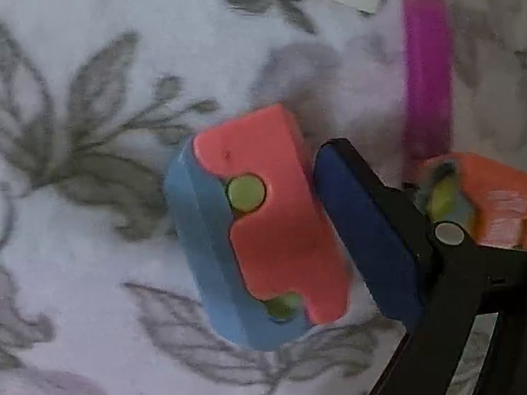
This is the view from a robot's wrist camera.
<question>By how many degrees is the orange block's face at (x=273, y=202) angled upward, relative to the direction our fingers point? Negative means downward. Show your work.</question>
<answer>Normal (right, down, forward): [0.21, 0.08, -0.97]
Fingers: [-0.26, -0.62, 0.74]
Result: 34</answer>
